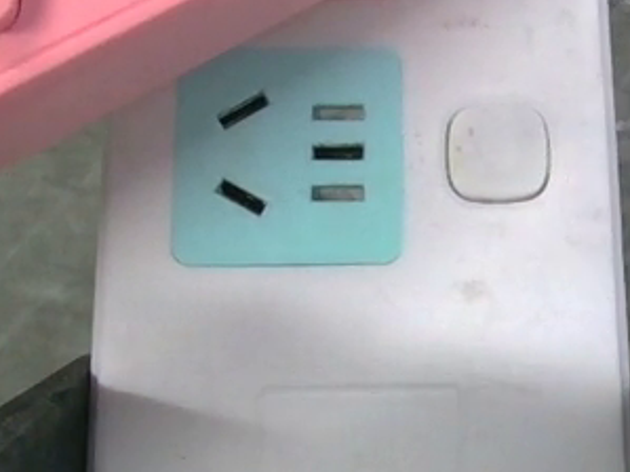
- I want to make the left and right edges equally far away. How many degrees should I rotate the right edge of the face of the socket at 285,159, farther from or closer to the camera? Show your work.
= Normal (right, down, forward): [-0.07, -0.19, -0.98]
Result: Turn it 6° farther from the camera.
